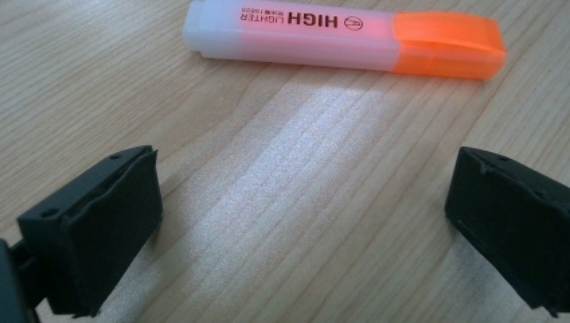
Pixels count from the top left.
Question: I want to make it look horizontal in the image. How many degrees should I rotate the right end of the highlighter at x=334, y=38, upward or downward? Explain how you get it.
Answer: Ends: right x=508, y=49; left x=183, y=30
Result: turn it up by 3°

